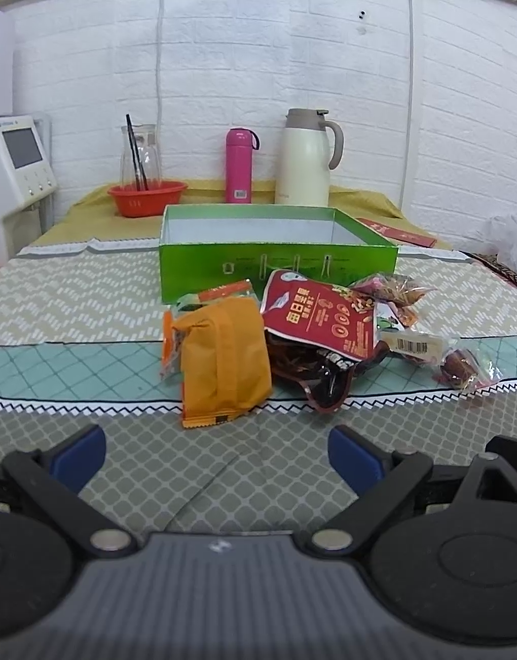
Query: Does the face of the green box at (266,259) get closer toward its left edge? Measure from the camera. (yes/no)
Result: Yes.
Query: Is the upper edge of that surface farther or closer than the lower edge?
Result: Closer.
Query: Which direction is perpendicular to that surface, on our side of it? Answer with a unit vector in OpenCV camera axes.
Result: (0.18, 0.50, -0.84)
